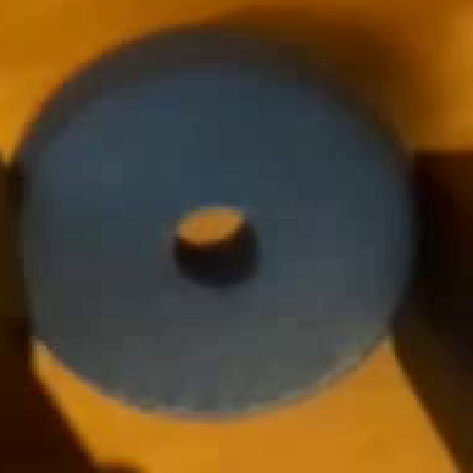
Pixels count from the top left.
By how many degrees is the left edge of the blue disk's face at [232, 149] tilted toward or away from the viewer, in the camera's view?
5 degrees toward the viewer.
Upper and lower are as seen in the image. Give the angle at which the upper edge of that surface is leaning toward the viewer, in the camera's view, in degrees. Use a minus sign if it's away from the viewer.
14
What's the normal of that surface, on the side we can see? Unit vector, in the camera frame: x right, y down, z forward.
x=0.09, y=0.28, z=-0.96
